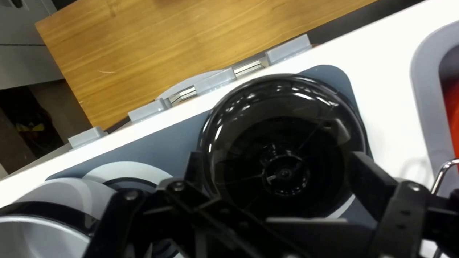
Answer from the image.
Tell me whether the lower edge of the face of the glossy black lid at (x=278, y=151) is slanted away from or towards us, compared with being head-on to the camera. Away from us.
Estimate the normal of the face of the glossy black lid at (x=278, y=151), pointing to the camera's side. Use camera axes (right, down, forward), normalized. (-0.03, 0.30, -0.95)
